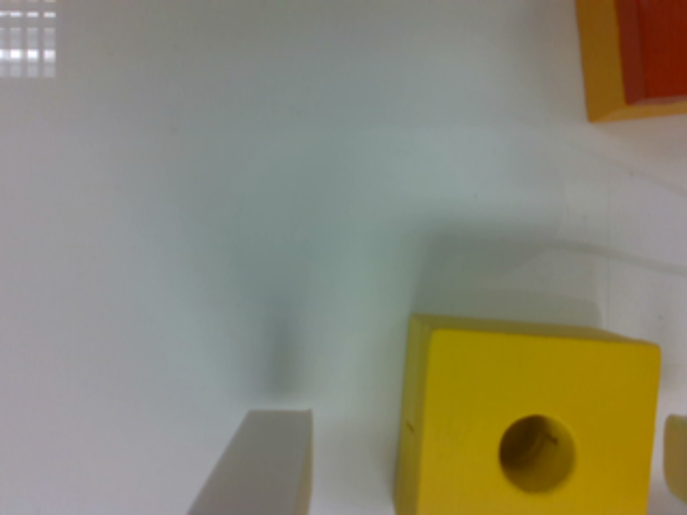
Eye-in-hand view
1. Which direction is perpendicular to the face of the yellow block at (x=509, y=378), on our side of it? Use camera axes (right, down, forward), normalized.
(0.03, 0.02, -1.00)
